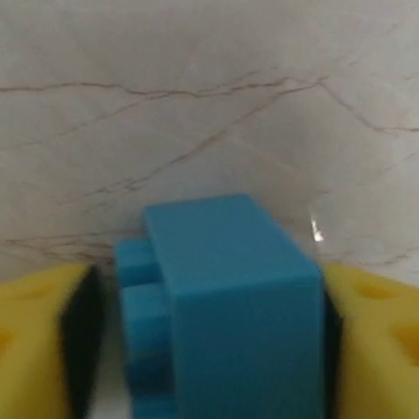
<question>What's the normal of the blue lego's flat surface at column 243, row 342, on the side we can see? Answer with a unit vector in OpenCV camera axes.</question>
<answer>(0.21, 0.33, -0.92)</answer>
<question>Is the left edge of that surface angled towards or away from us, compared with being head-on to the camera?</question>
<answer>Towards.</answer>
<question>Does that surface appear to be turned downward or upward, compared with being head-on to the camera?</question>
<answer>Down.</answer>
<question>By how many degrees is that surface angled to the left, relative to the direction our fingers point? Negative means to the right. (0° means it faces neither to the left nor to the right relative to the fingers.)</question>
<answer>-11</answer>
